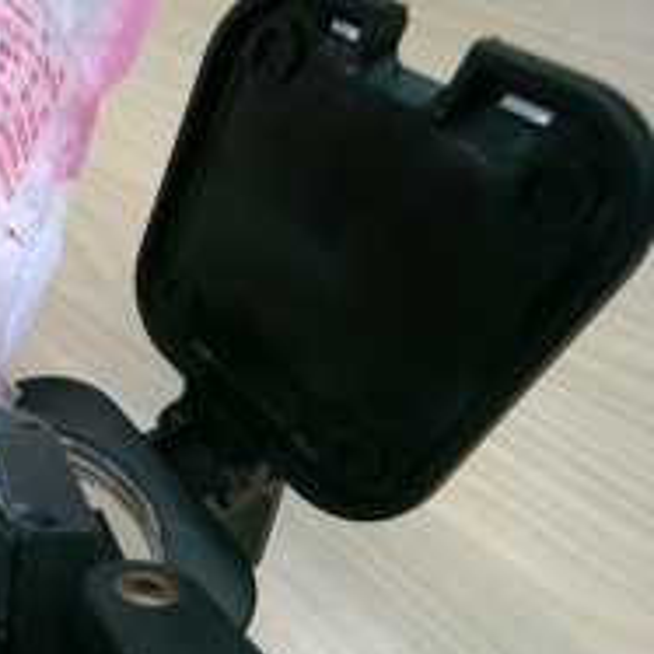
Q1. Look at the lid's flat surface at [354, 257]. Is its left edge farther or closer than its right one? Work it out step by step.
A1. Normal (right, down, forward): (-0.64, 0.19, -0.74)
Result: farther

